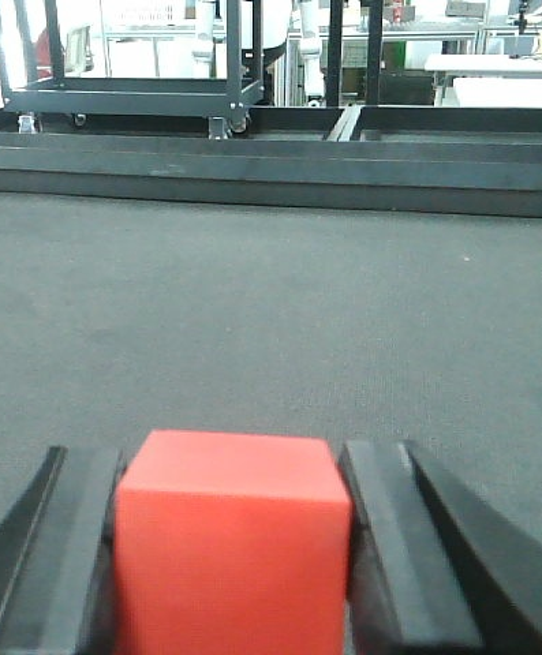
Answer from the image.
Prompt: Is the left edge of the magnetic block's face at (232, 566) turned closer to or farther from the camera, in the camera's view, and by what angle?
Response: closer by 2°

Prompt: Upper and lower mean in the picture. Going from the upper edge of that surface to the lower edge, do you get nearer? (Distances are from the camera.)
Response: no

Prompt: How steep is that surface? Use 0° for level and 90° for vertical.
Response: 72°

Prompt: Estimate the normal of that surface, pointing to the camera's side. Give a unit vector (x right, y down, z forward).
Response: [0.09, 0.19, -0.98]

